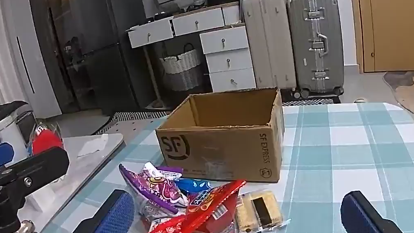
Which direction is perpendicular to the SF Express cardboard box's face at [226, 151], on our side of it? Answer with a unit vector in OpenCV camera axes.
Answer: x=-0.37, y=0.43, z=-0.82
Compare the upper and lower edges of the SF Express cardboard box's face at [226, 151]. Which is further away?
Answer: lower
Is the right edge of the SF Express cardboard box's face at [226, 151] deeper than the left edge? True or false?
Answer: false
